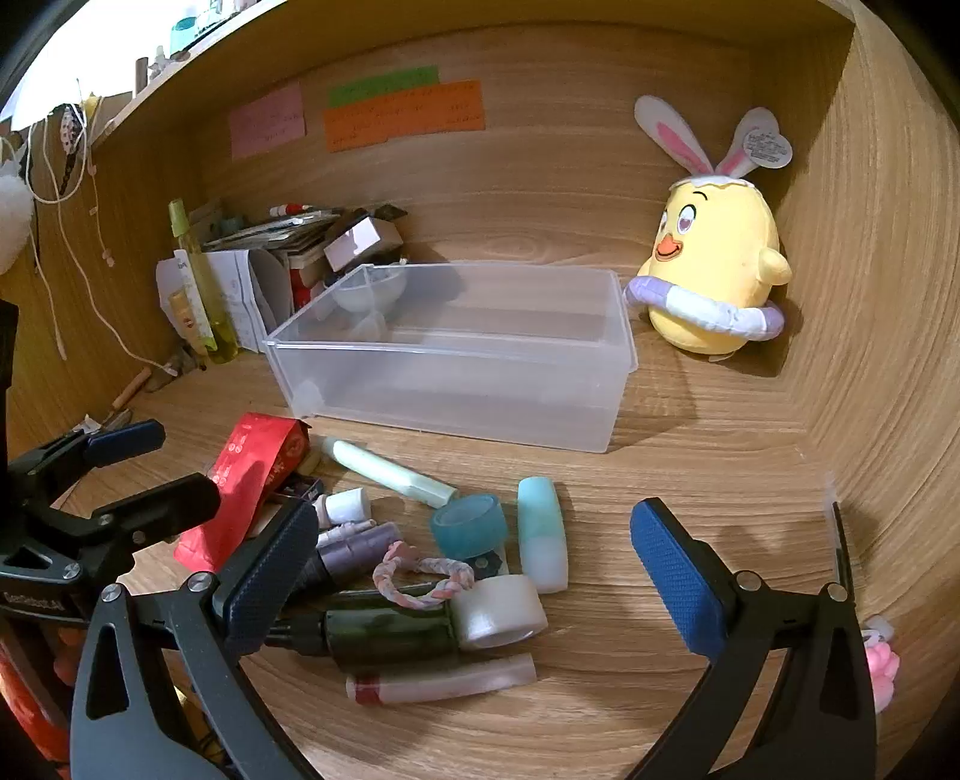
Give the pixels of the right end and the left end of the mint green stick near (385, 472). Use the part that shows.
(454, 503) and (318, 438)
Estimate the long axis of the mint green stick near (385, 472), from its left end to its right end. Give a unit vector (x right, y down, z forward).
x=0.88, y=0.24, z=-0.42
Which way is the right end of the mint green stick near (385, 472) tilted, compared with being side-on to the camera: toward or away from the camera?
toward the camera
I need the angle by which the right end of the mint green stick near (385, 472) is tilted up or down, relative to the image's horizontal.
25° down
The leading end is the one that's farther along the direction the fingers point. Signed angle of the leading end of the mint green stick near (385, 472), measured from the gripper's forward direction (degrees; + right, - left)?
-61
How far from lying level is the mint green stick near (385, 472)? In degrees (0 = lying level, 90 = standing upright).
0°
